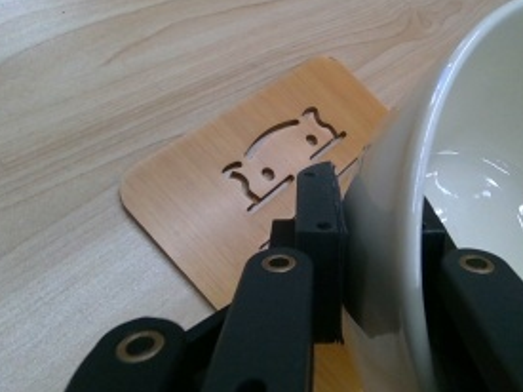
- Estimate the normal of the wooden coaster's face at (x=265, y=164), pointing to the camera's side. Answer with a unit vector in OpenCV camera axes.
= (0.27, -0.41, -0.87)
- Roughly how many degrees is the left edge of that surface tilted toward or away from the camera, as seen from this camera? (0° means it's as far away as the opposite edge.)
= 18 degrees toward.
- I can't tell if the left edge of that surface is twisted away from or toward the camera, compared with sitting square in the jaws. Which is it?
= Toward.
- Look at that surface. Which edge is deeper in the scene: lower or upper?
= Upper.
